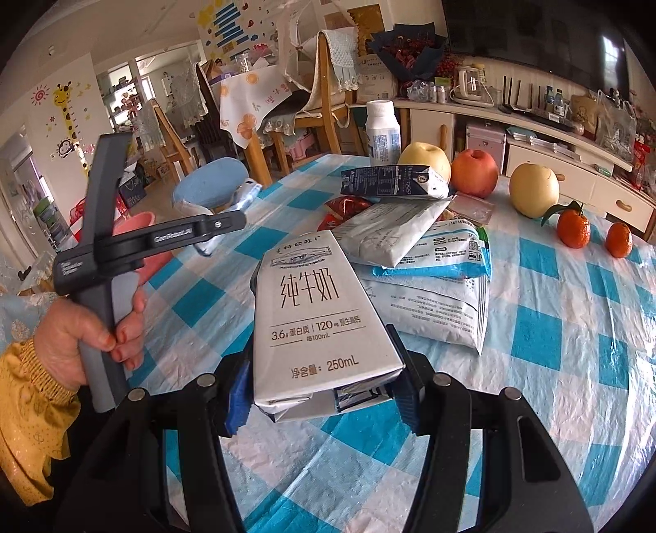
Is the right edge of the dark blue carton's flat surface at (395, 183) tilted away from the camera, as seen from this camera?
nope

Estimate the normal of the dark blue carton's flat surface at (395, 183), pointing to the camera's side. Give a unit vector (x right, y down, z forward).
[-0.75, 0.05, -0.66]

